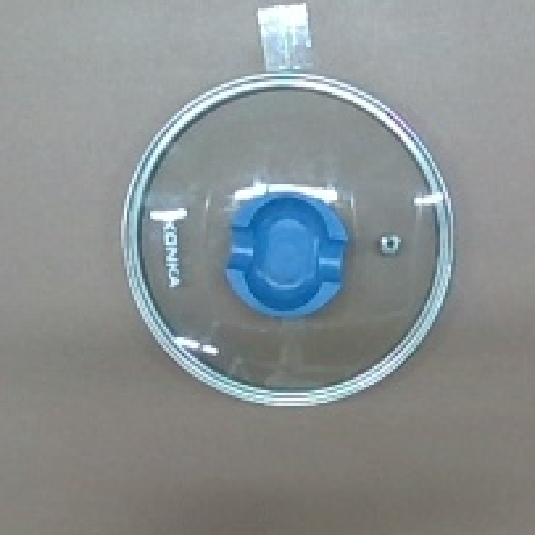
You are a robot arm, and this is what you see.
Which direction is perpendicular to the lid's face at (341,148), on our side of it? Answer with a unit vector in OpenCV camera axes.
(-0.06, 0.12, -0.99)
